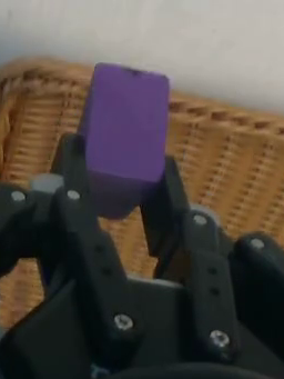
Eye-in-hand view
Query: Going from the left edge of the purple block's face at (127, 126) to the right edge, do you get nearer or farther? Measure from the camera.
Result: Farther
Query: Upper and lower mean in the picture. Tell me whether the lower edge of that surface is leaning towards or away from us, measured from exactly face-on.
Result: Towards us
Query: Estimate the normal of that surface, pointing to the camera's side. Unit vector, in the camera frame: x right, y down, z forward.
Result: x=0.28, y=-0.47, z=-0.83
